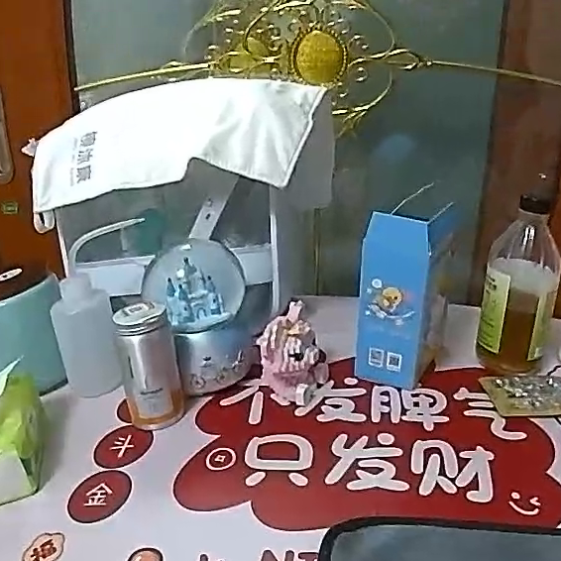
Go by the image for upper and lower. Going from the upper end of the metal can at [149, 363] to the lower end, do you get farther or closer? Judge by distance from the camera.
farther
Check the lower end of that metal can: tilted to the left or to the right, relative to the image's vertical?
right
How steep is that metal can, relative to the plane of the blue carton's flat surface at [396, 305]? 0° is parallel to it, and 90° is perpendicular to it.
5°
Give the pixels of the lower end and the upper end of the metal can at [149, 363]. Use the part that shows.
[161, 424] and [139, 302]
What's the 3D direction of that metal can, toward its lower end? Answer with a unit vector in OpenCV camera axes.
[0.06, 0.96, 0.27]
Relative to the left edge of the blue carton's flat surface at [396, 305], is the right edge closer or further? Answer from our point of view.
closer
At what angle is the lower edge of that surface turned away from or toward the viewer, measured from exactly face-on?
away by 22°
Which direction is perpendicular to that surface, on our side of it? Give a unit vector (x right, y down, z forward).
[-0.45, 0.34, -0.83]
